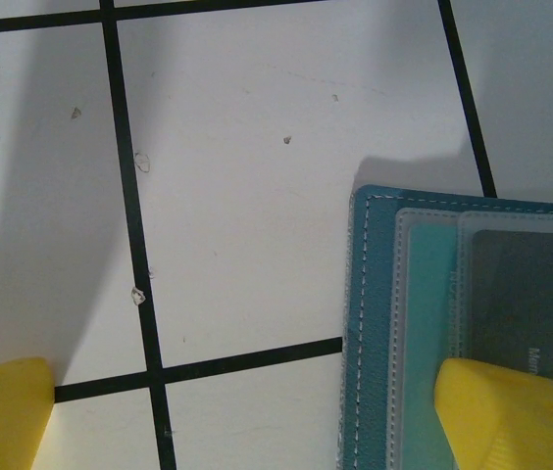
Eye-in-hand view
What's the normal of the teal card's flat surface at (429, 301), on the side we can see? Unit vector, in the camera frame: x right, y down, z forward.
(0.06, -0.16, -0.99)
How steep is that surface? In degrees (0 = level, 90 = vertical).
7°
